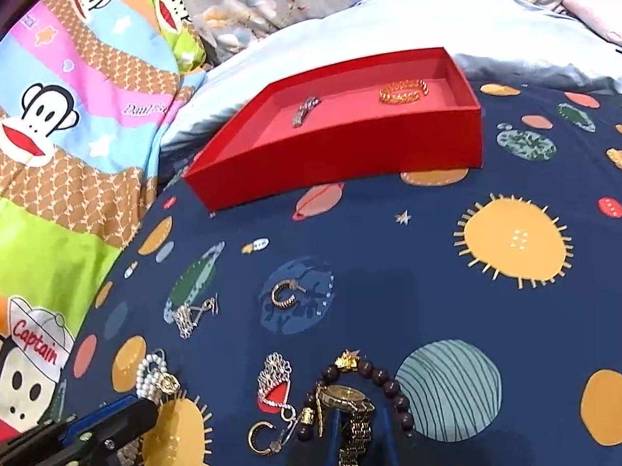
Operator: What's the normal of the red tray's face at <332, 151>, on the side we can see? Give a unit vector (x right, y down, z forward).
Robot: (-0.19, 0.73, -0.65)
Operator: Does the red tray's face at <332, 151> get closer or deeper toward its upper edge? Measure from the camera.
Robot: closer
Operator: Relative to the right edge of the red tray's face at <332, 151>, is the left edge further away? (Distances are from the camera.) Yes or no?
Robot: yes
